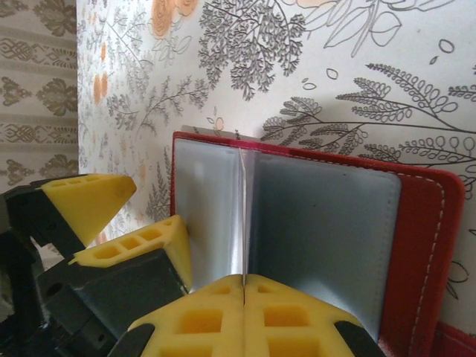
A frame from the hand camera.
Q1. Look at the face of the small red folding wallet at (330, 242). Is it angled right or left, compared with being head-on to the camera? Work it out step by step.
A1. Normal (right, down, forward): (-0.77, 0.09, -0.63)
Result: Left

